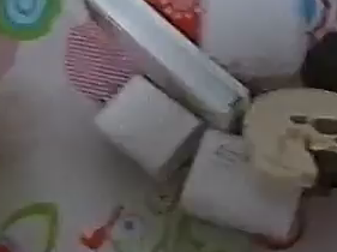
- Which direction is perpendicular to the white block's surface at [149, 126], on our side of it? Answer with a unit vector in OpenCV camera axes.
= (-0.14, -0.34, -0.93)
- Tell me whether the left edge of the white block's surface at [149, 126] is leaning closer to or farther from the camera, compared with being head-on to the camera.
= Farther from the camera.
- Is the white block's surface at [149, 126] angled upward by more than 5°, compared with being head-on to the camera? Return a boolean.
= True
